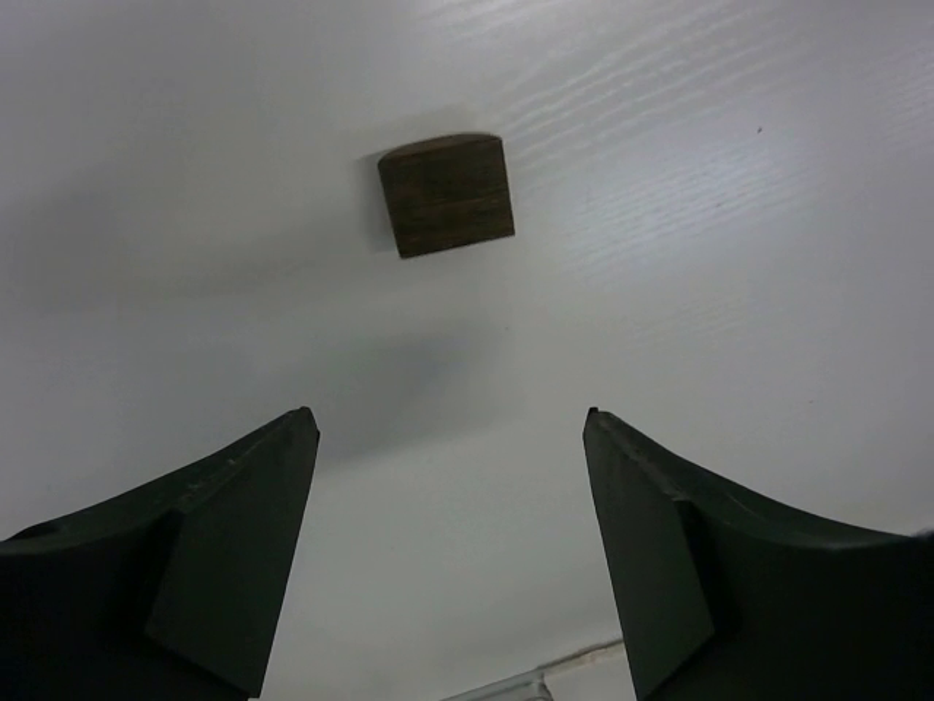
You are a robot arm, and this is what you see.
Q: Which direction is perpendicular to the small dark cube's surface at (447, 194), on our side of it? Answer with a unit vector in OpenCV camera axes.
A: [0.15, 0.46, -0.88]
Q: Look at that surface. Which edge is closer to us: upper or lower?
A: Upper.
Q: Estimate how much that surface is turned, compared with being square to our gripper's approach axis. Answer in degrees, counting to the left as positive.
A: -9
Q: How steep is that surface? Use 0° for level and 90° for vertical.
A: 3°.
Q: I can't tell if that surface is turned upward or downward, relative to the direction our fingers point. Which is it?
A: Up.
